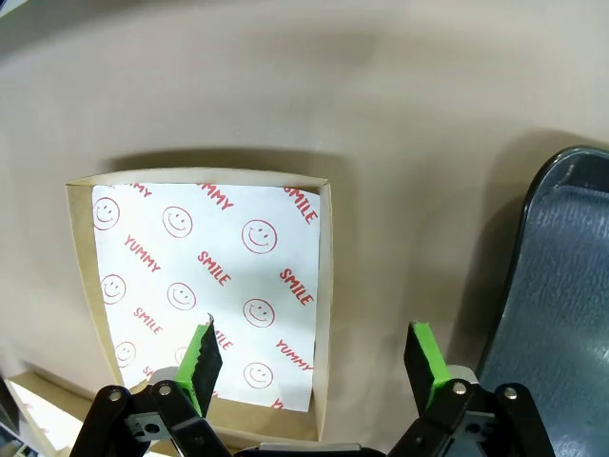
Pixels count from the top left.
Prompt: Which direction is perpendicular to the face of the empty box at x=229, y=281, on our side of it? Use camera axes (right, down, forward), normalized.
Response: (-0.18, 0.30, -0.94)

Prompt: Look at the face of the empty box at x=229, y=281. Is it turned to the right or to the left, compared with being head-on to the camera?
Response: left

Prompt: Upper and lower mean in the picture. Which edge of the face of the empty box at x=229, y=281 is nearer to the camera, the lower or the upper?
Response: upper

